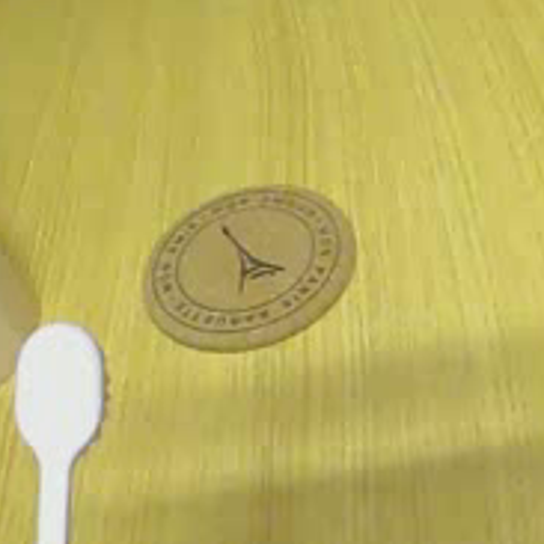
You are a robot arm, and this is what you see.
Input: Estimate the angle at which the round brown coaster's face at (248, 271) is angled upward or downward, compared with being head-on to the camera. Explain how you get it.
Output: Normal (right, down, forward): x=-0.27, y=-0.66, z=-0.70
Result: Up by 43 degrees
